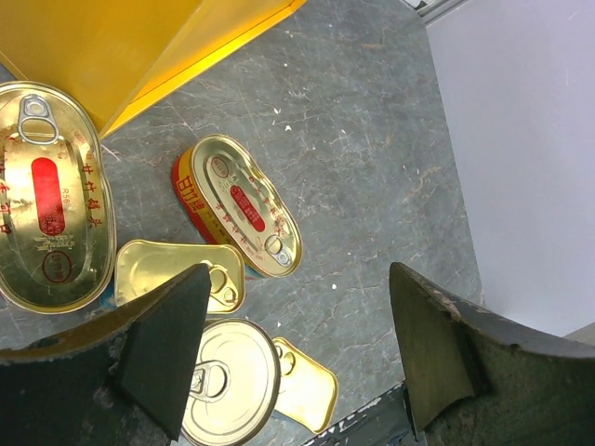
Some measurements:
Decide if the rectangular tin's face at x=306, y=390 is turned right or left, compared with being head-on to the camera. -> right
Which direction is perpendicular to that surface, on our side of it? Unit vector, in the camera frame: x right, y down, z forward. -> x=0.65, y=-0.19, z=-0.73
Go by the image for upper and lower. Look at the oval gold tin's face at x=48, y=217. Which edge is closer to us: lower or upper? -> the lower edge
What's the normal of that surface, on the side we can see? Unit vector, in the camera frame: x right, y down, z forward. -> x=0.65, y=-0.19, z=-0.73
